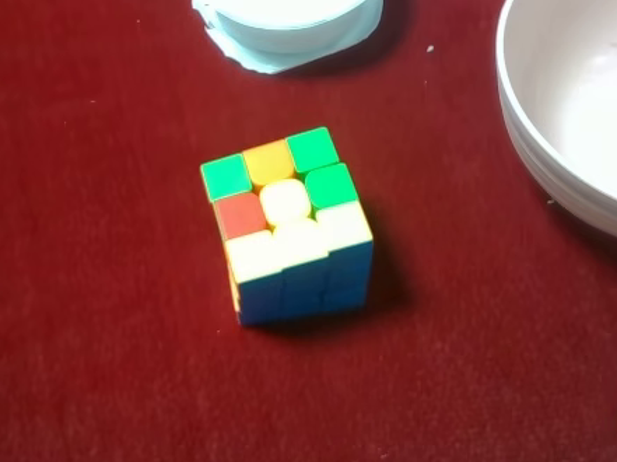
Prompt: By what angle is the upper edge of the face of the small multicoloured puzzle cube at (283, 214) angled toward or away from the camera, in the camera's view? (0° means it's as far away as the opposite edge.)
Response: Away from the camera by 26°

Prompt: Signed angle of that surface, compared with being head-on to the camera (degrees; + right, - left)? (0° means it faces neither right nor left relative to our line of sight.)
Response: -3

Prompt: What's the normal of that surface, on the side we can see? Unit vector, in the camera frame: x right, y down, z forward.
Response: [-0.02, -0.42, -0.91]

